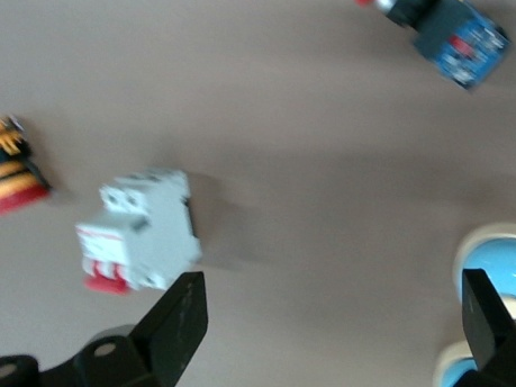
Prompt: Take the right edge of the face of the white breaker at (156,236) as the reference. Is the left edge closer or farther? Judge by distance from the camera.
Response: Closer.

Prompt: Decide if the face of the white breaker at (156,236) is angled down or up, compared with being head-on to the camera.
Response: Down.

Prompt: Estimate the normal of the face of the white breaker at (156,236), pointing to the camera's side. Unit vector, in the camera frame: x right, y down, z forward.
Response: (0.86, 0.07, -0.51)

